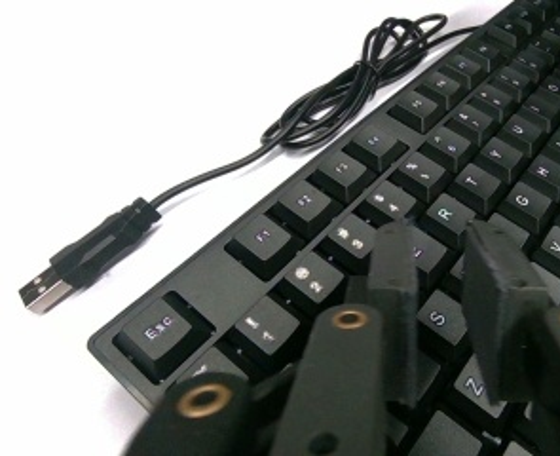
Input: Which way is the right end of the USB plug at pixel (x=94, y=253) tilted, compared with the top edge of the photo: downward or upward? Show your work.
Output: Ends: right (x=150, y=206); left (x=27, y=308)
Result: up
